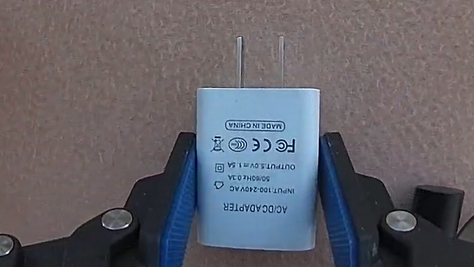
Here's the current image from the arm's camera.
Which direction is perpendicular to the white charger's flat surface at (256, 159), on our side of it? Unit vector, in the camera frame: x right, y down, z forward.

(-0.16, 0.09, -0.98)

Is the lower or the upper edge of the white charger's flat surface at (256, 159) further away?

The lower edge

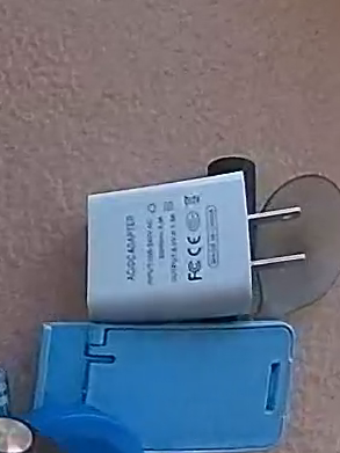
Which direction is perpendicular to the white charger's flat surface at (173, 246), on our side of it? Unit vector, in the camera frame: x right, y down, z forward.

(-0.08, -0.29, -0.95)

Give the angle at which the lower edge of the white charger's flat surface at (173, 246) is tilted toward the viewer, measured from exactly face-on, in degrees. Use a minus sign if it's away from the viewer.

15

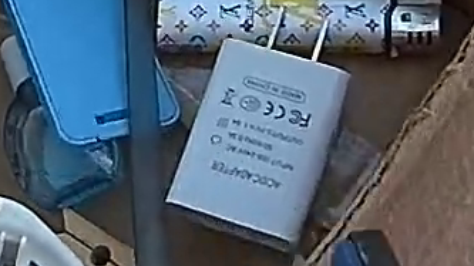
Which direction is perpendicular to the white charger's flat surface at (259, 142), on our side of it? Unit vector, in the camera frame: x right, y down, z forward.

(-0.08, -0.28, -0.96)

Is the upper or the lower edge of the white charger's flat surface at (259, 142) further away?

The upper edge

